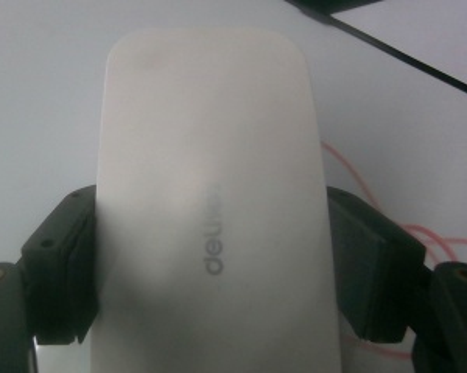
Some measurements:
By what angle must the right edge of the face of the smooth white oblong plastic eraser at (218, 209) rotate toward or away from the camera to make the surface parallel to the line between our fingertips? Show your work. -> Normal (right, down, forward): (0.14, -0.26, -0.95)
Line between the fingertips: (0.99, 0.00, 0.17)
Result: turn it 1° away from the camera
